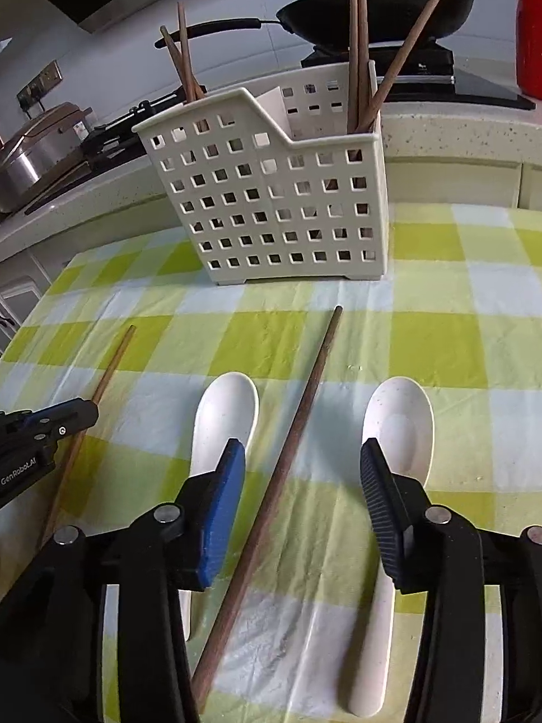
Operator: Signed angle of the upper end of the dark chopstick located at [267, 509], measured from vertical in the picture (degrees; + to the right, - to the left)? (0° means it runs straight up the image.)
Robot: 20
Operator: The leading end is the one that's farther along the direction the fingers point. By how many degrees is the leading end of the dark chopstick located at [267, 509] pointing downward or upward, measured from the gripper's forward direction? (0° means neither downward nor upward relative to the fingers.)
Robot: Up by 40 degrees
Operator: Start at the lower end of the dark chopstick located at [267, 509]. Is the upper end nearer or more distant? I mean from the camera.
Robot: More distant
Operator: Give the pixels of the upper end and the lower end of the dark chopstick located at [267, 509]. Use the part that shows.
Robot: [340, 305] and [192, 704]
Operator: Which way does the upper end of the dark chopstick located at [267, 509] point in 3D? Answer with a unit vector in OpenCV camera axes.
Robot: x=0.35, y=-0.78, z=0.52
